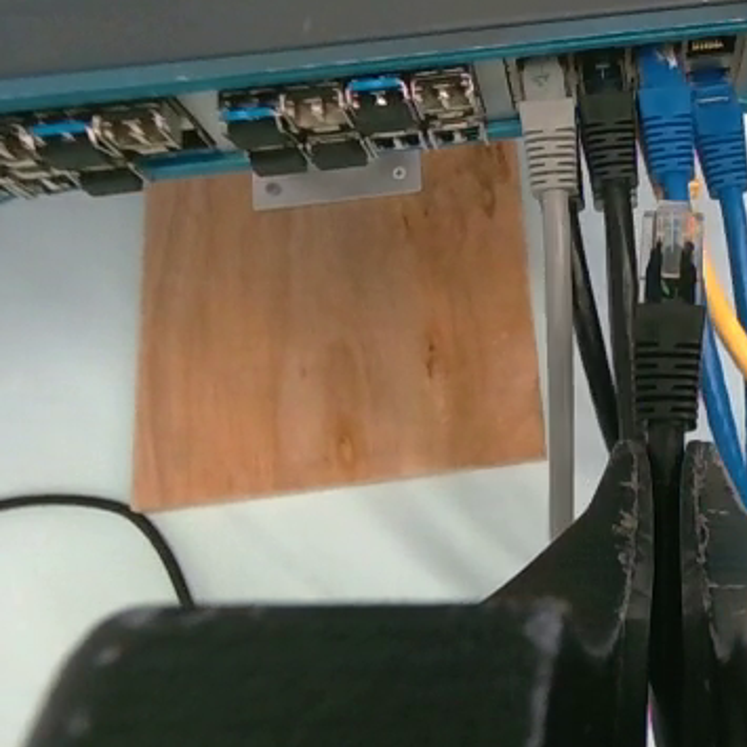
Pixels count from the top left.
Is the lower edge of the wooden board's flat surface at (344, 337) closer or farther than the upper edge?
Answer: Closer
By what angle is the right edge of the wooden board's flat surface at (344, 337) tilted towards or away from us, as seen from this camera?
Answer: Towards us by 17°
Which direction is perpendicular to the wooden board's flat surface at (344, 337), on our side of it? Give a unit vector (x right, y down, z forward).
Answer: [-0.25, -0.27, -0.93]
